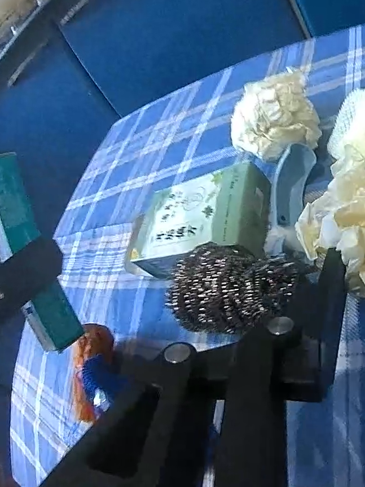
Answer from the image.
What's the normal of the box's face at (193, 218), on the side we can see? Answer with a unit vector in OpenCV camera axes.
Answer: [-0.65, -0.47, -0.60]
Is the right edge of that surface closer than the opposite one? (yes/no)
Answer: Yes
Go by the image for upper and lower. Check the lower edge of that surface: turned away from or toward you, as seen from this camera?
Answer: Toward me
